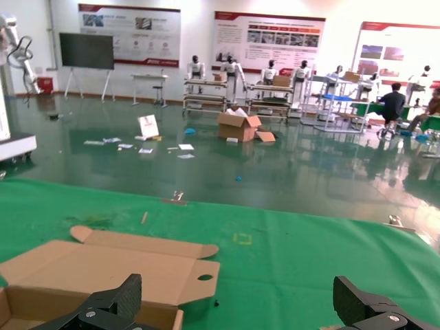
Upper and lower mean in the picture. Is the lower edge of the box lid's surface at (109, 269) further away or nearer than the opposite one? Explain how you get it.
Normal (right, down, forward): (0.11, -0.99, -0.03)
Result: Nearer
